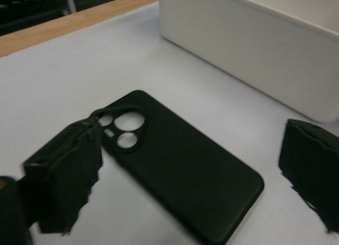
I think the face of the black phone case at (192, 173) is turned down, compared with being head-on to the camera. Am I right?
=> No.
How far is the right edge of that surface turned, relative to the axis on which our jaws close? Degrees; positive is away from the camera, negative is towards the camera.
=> 4
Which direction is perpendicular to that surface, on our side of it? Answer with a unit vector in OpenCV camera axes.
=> [0.07, -0.64, -0.76]
